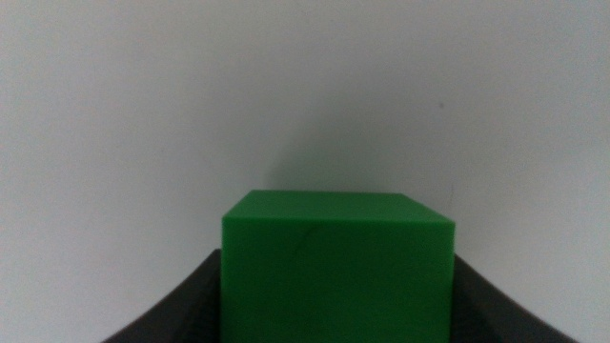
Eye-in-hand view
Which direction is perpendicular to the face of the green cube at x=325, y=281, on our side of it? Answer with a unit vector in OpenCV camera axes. [-0.02, 0.03, -1.00]
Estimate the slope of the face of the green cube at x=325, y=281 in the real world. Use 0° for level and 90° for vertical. 4°.
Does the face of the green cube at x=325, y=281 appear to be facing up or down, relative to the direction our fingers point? Up.
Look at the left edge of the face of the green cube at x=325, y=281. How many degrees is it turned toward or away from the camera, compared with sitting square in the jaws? Away by 1°.
